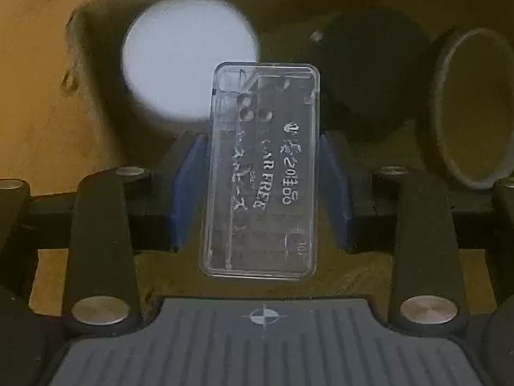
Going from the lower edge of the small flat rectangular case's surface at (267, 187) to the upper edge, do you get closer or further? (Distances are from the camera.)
Further.
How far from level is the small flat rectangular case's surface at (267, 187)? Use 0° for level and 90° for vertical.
12°.
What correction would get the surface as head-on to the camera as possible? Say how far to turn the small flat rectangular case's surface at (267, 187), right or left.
Turn it right by 4°.
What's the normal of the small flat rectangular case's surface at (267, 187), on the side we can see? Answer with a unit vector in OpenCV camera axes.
(-0.09, -0.20, -0.98)
